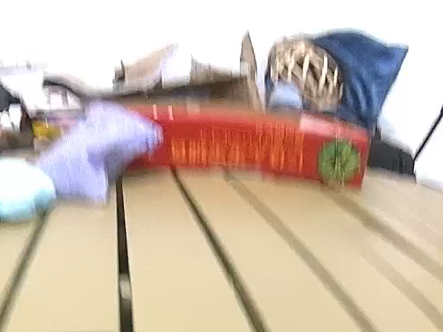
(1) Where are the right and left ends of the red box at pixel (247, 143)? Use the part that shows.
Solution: (367, 160) and (125, 140)
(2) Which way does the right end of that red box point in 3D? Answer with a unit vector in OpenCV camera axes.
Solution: [0.97, 0.02, 0.24]
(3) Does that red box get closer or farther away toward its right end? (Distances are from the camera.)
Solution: Farther away.
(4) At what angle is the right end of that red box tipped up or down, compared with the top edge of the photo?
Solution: Down by 5°.
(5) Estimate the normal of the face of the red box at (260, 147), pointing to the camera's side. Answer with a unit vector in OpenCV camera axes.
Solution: [0.19, 0.25, -0.95]
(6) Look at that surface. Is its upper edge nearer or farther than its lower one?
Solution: Nearer.
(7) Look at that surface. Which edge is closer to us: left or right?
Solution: Left.
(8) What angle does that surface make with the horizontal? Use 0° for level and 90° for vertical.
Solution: 86°.
